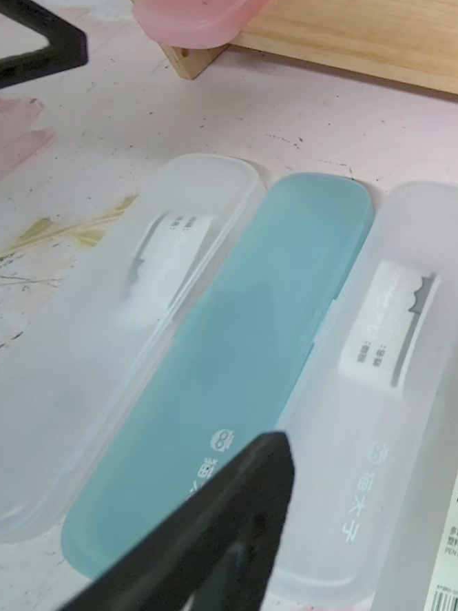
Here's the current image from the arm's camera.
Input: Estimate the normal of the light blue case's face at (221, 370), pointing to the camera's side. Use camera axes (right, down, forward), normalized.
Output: (-0.43, -0.47, -0.77)
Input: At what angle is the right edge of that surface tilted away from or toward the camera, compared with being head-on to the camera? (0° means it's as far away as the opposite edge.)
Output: Toward by 29 degrees.
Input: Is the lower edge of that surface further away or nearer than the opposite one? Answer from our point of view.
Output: Nearer.
